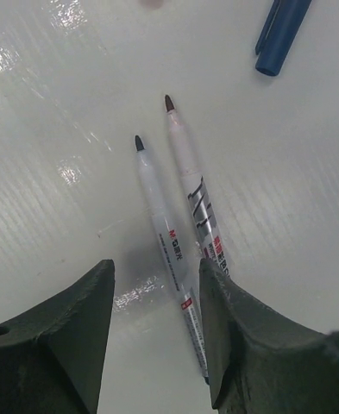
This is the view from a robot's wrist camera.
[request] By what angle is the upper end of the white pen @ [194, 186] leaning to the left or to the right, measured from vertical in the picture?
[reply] 16 degrees left
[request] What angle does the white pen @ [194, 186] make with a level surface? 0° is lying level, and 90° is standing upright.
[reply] 4 degrees
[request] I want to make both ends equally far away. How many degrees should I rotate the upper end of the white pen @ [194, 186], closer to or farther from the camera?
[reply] turn it 9 degrees farther from the camera
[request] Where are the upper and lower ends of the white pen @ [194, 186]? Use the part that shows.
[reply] [167, 94] and [220, 276]
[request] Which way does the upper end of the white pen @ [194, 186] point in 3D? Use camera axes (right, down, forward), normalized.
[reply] x=-0.29, y=-0.94, z=-0.18
